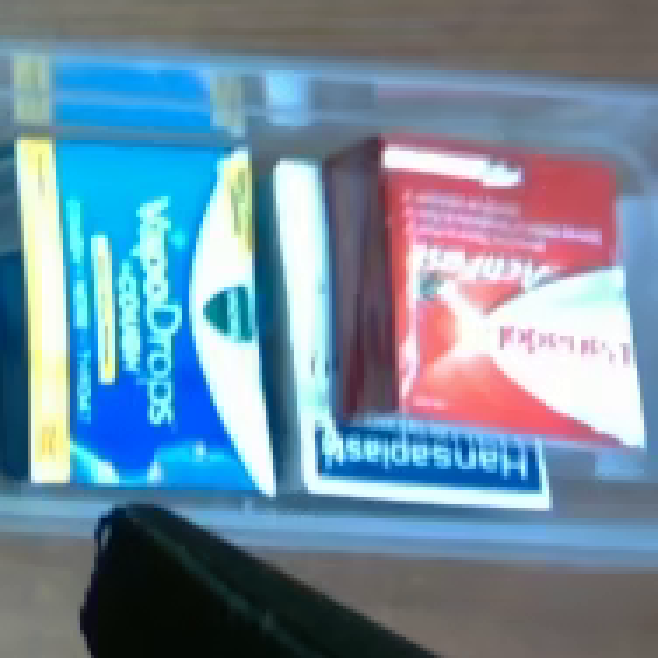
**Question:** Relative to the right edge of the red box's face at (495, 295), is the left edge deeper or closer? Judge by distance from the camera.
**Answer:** Closer.

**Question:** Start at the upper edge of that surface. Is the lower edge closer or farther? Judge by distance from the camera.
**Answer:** Closer.

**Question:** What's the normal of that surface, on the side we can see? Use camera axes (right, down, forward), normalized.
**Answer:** x=0.59, y=-0.13, z=-0.80

